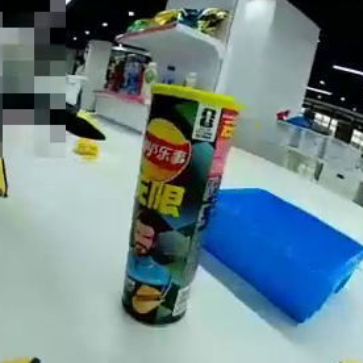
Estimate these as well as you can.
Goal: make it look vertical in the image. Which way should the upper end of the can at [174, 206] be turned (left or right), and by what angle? turn it left by 12 degrees
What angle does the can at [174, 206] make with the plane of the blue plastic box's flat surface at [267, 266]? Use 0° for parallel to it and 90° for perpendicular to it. 4 degrees
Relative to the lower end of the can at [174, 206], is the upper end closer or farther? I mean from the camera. closer
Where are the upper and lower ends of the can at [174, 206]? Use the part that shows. [200, 90] and [150, 324]
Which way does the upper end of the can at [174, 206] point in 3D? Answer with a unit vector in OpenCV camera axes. x=0.20, y=-0.93, z=-0.31
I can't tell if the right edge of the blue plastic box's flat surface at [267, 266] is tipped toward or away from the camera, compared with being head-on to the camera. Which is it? toward
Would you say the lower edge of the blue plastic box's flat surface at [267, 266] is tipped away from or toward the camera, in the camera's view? away
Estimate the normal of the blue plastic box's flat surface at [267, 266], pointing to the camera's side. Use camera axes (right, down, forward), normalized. x=-0.79, y=0.11, z=-0.61
